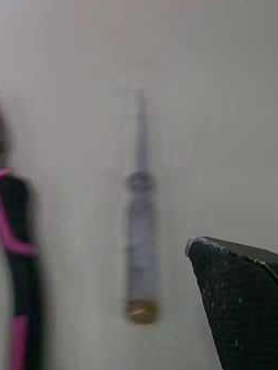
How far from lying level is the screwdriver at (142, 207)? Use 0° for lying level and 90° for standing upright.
4 degrees.

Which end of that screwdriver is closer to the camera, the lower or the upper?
Lower.

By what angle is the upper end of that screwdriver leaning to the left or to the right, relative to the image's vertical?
0 degrees.

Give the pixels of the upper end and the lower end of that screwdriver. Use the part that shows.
(140, 91) and (142, 323)

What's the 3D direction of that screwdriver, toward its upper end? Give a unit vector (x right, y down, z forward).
[-0.01, -0.78, 0.62]

